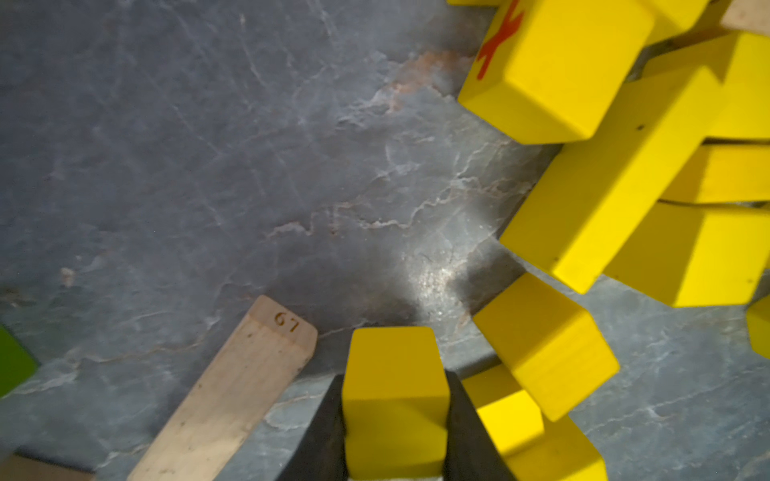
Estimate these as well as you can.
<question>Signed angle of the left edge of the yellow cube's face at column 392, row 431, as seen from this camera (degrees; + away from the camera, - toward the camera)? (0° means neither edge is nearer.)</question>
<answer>-6</answer>
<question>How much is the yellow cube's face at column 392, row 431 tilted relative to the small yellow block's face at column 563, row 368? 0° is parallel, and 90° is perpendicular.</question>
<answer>2 degrees</answer>
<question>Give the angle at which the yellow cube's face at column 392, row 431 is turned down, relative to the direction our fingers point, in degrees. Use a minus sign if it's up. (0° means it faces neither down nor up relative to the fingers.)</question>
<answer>-12</answer>
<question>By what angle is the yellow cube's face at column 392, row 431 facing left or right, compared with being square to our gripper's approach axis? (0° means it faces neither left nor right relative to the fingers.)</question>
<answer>right by 4 degrees</answer>
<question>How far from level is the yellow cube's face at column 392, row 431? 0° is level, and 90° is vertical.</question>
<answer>5 degrees</answer>
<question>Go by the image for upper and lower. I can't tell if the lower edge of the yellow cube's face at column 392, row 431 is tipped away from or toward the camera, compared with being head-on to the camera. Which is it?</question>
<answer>away from the camera</answer>
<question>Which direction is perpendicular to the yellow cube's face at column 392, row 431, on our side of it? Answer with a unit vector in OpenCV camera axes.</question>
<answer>x=0.05, y=0.26, z=-0.96</answer>
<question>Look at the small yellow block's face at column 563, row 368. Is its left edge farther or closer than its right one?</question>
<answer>closer</answer>
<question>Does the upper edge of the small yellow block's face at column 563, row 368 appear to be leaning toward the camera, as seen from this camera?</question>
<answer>yes</answer>
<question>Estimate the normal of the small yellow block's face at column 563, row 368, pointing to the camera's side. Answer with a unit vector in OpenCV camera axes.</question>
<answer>x=0.09, y=0.26, z=-0.96</answer>
